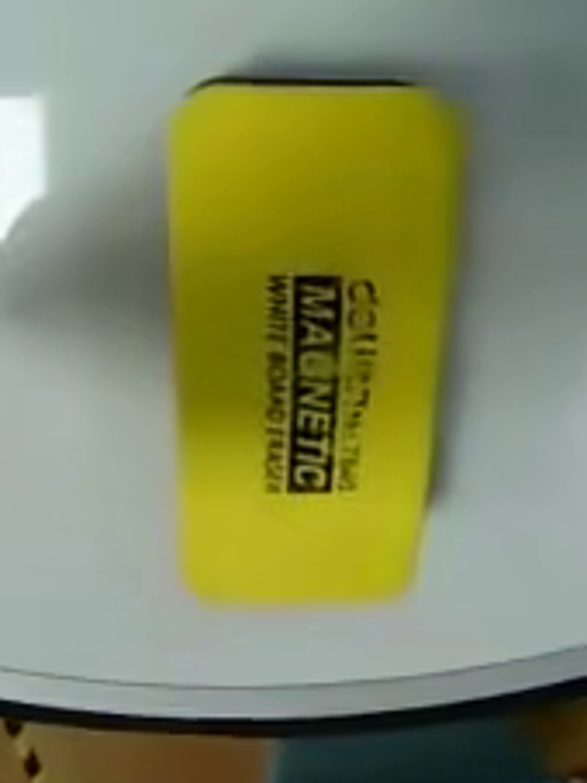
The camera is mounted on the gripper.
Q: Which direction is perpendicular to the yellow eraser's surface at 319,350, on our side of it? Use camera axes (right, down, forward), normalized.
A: x=0.03, y=0.44, z=-0.90
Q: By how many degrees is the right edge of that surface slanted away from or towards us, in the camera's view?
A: away by 4 deg
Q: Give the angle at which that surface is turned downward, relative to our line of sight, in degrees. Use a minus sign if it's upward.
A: 23
